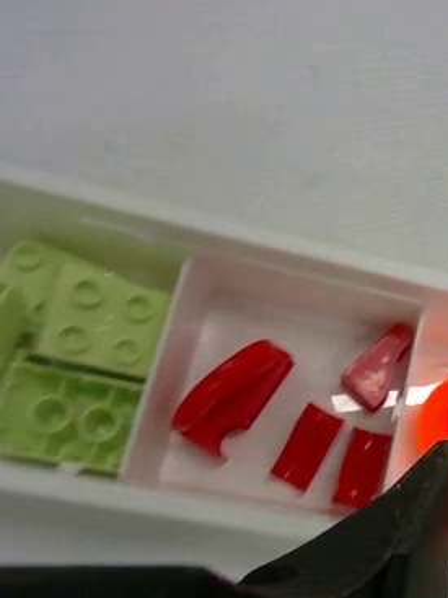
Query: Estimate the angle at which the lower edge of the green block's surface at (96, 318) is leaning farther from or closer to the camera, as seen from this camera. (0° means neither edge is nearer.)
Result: Closer by 3 degrees.
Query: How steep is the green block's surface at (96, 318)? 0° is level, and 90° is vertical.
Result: 31 degrees.
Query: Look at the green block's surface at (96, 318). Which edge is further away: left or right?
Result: Right.
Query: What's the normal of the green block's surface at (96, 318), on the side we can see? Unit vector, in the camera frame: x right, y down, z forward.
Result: (0.32, -0.08, -0.94)
